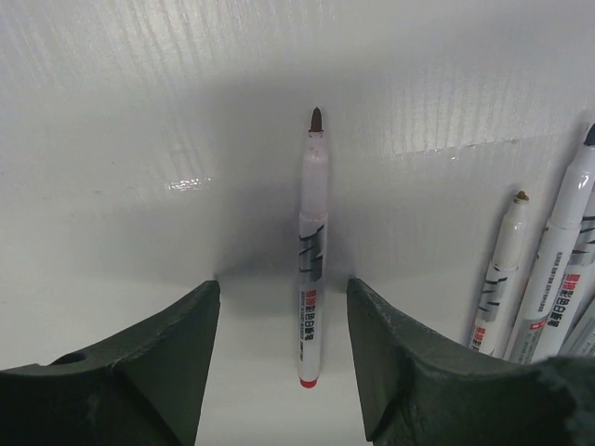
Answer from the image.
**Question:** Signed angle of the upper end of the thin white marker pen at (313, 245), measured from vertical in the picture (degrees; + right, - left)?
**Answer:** 2

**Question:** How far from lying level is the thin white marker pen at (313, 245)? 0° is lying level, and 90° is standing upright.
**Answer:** 4°.

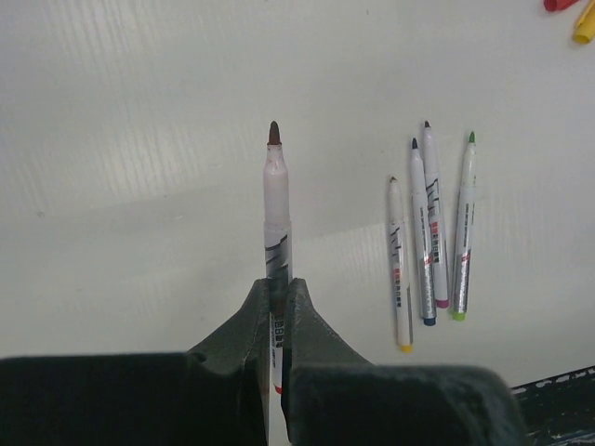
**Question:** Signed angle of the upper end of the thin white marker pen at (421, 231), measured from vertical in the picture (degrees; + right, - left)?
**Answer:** -4

